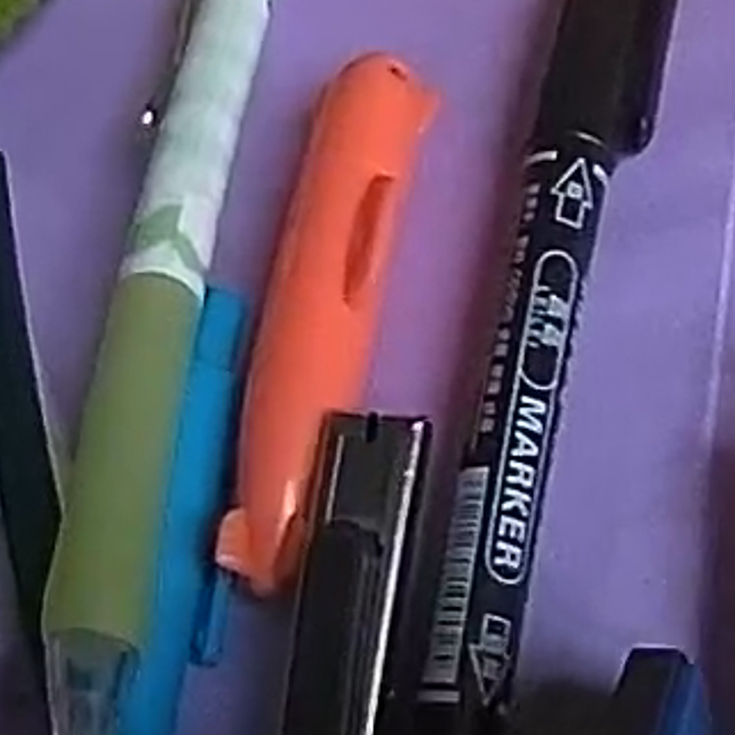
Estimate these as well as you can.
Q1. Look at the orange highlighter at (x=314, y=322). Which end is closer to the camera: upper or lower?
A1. lower

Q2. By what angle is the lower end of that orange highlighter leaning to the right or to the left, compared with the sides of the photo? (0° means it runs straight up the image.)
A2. 15° left

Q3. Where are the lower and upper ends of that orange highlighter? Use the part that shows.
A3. (x=250, y=594) and (x=392, y=54)

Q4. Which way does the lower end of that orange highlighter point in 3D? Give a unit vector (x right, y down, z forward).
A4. x=-0.21, y=0.89, z=-0.41

